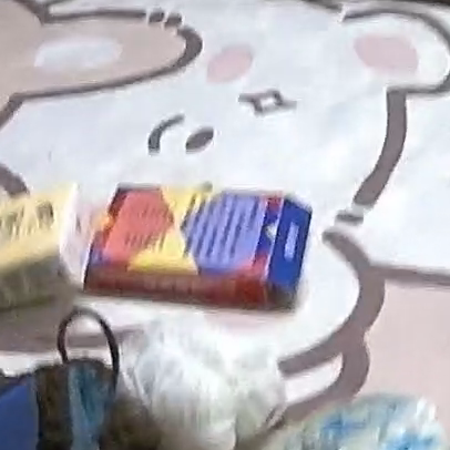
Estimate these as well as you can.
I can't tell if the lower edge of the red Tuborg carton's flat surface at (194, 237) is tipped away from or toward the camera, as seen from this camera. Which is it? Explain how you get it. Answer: Normal (right, down, forward): (-0.11, -0.73, -0.67)
Result: toward
